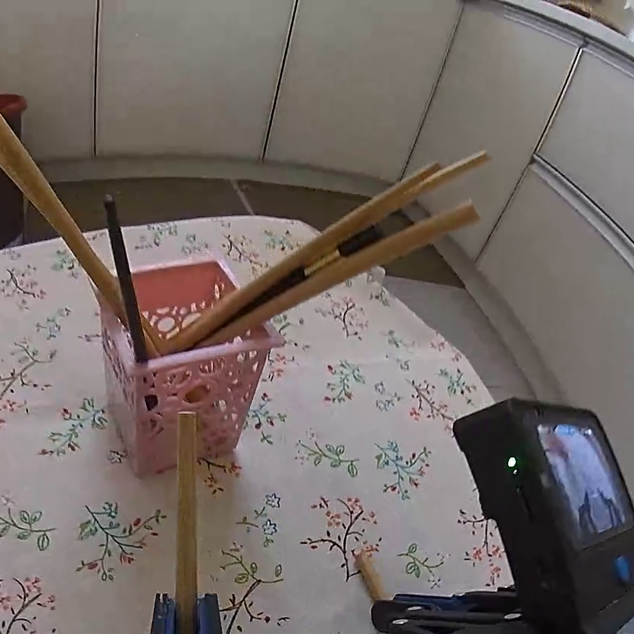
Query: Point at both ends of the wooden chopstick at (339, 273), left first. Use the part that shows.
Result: (203, 346) and (476, 210)
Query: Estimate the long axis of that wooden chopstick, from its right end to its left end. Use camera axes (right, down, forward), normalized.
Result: x=-0.81, y=0.40, z=0.43
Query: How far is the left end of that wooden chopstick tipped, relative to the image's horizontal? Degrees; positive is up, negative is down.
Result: -26
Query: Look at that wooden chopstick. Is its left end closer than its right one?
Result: no
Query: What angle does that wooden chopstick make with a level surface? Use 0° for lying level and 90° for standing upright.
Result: 53 deg
